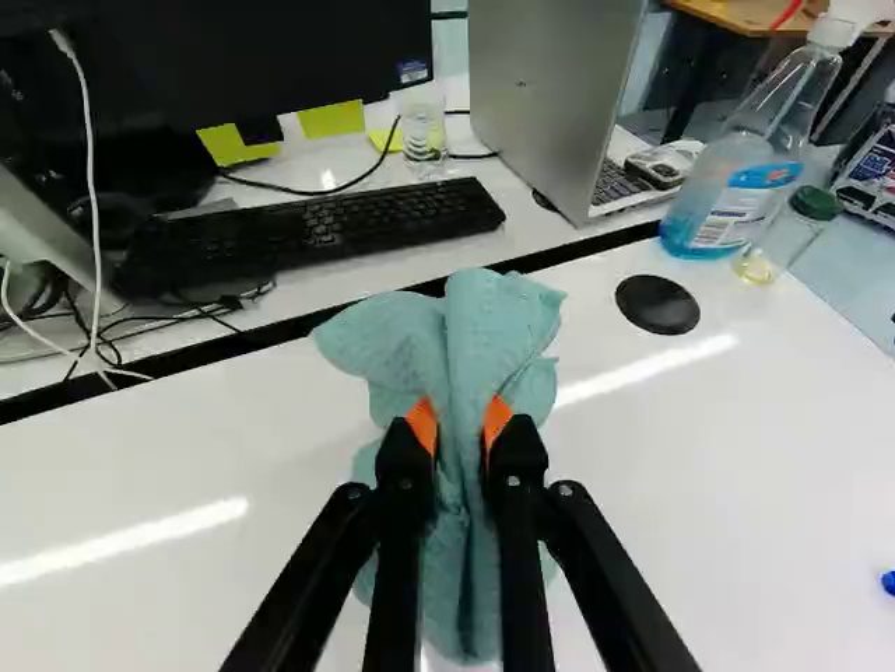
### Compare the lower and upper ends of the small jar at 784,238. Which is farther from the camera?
lower

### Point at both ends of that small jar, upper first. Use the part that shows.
827,191 and 745,278

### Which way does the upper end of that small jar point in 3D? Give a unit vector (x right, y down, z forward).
x=-0.09, y=-0.53, z=-0.84

